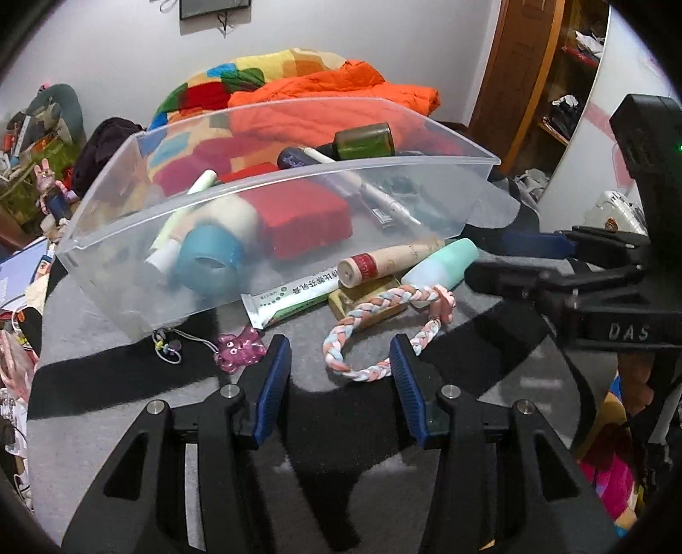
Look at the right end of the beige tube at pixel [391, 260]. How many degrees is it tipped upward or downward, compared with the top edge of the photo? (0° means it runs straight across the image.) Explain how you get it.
Ends: right [444, 243]; left [338, 277]
Result: Up by 18 deg.
